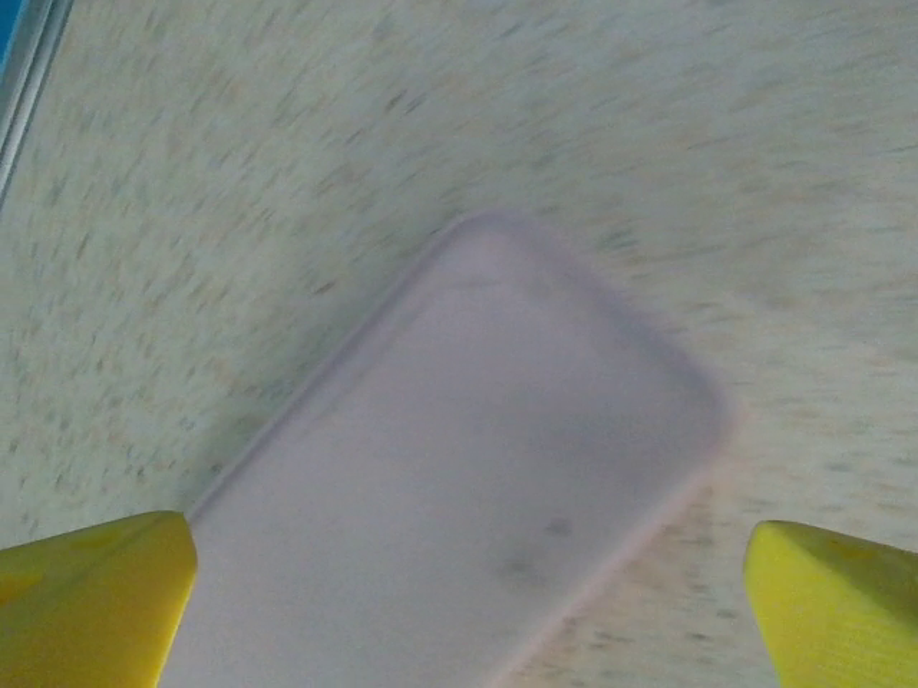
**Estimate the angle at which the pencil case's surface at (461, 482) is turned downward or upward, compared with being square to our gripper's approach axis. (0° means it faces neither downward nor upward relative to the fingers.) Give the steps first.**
Normal (right, down, forward): [-0.19, -0.06, -0.98]
Fingers: [0.02, -0.46, 0.89]
Result: 31° up

